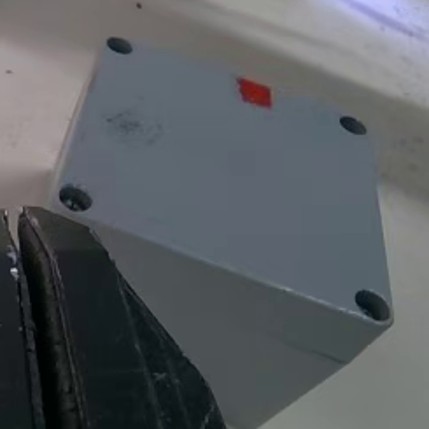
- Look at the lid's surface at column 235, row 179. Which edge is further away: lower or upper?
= Upper.
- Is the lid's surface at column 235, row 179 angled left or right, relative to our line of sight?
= Right.
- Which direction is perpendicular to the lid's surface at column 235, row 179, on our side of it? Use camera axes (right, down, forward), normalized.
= [0.39, -0.65, -0.65]
